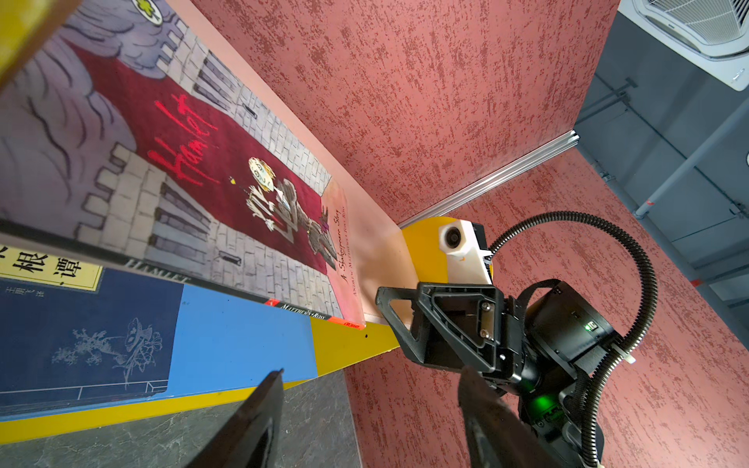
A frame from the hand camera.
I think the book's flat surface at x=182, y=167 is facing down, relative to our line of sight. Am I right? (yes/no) No
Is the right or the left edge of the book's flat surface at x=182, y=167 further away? Right
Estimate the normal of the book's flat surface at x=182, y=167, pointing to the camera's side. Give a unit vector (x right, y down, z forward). [0.88, -0.36, -0.30]
